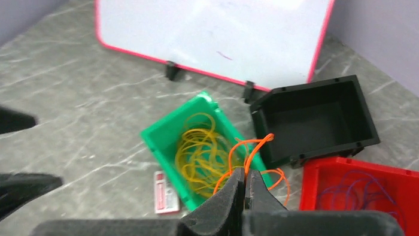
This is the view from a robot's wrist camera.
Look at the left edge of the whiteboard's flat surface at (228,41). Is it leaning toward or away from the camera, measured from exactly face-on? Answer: away
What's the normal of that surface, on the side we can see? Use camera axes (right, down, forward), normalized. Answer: x=-0.41, y=0.24, z=-0.88
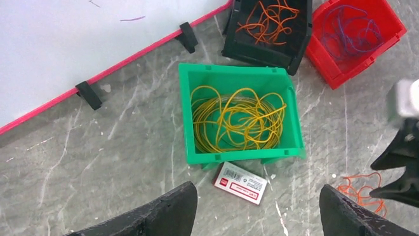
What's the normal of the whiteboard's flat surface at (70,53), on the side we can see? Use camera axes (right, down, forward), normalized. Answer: x=0.49, y=0.28, z=-0.83
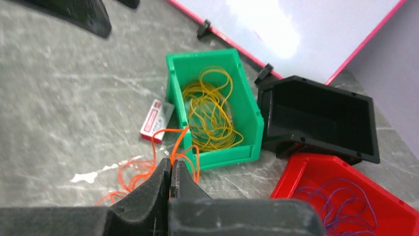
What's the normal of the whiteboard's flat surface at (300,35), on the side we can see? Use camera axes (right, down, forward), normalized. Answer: x=-0.27, y=-0.01, z=-0.96
